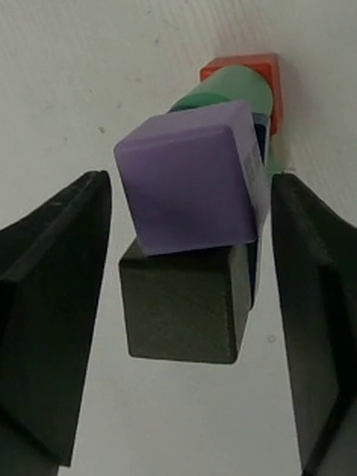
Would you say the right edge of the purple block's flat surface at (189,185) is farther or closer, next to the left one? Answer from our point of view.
closer
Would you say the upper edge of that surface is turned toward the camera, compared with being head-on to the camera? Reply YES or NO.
YES
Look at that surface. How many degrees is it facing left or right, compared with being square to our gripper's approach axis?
left by 13°
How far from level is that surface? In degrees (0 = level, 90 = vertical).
2°
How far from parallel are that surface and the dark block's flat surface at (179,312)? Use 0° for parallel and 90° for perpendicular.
2°
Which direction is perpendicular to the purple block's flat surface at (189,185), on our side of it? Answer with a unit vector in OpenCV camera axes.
[-0.23, 0.41, -0.88]
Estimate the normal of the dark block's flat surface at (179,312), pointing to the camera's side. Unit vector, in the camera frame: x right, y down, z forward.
[-0.26, 0.41, -0.88]
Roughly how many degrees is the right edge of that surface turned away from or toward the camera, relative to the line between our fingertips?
toward by 13°
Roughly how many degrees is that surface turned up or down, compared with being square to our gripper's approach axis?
up by 35°
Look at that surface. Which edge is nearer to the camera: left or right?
right
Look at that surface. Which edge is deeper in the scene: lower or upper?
lower
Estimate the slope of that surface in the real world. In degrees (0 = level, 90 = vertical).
0°
